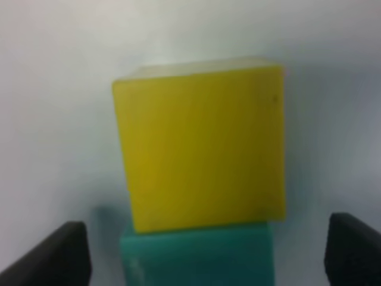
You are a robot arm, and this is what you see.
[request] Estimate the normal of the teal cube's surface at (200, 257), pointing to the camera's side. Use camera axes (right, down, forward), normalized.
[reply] x=0.02, y=0.21, z=-0.98
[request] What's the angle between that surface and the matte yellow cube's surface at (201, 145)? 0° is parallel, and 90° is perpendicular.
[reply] 3 degrees.
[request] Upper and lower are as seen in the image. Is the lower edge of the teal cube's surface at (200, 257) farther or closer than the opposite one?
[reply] Farther.
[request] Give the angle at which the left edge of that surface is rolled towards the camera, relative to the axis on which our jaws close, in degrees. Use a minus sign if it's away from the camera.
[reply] 1
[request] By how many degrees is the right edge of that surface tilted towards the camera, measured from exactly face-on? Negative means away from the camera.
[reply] -3
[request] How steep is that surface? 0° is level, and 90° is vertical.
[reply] 2 degrees.
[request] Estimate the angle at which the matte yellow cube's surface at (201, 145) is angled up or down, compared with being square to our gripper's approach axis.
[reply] 7 degrees up.
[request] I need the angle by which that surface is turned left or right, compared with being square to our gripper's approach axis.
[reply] 2 degrees right.
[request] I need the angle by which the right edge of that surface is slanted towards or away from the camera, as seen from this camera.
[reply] 4 degrees away.
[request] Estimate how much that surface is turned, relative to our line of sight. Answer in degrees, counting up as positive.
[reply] -16
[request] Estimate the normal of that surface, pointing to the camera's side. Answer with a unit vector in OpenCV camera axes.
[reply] x=0.03, y=0.26, z=-0.96
